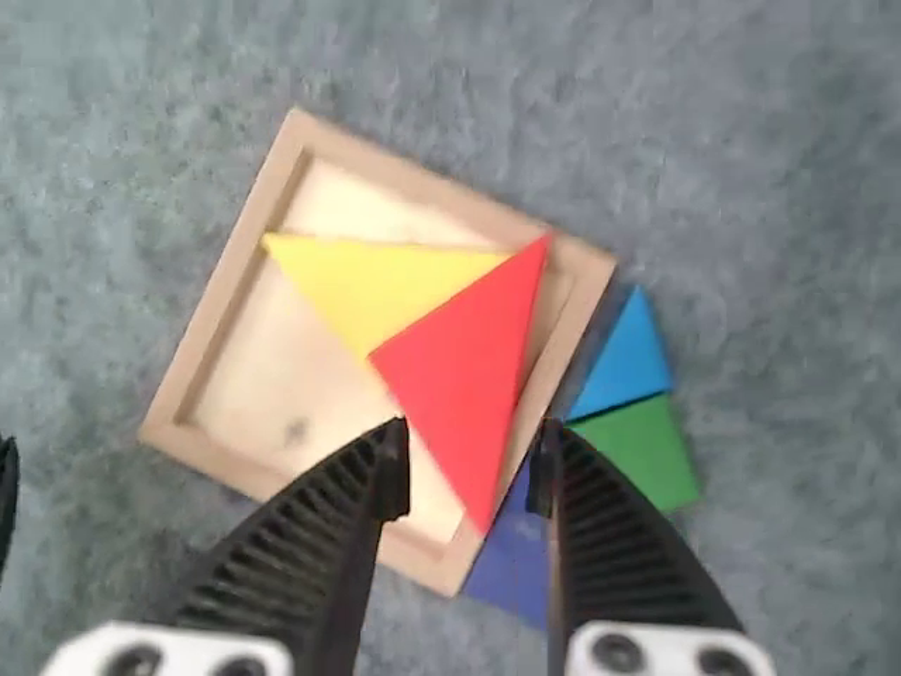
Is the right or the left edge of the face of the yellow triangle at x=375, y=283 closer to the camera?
right
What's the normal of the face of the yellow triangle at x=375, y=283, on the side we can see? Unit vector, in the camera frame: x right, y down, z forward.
(-0.14, -0.01, -0.99)
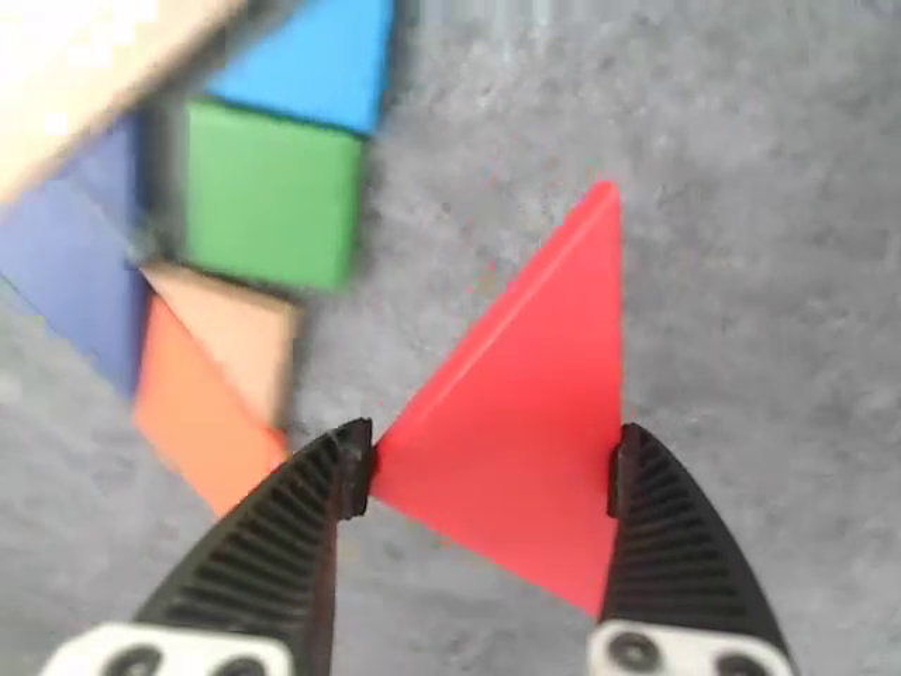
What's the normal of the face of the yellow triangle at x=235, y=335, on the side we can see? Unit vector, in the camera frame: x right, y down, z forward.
(0.06, 0.44, -0.89)
